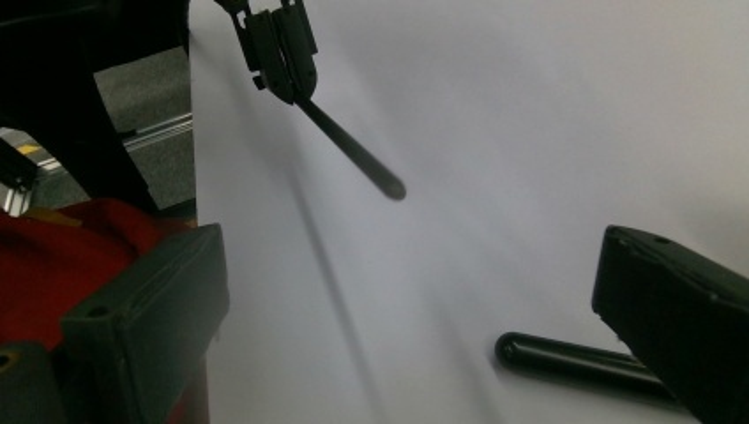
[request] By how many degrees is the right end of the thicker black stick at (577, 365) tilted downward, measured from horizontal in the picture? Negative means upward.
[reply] 12
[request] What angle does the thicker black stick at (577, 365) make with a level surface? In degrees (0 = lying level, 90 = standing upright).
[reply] 1 degree.
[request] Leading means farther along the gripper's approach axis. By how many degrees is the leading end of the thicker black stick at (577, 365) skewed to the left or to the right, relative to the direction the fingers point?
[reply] To the left by 73 degrees.
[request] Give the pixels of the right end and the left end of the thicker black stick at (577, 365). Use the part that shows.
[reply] (677, 386) and (495, 348)
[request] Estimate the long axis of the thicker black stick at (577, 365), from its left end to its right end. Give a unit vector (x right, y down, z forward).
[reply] [0.96, 0.13, -0.26]
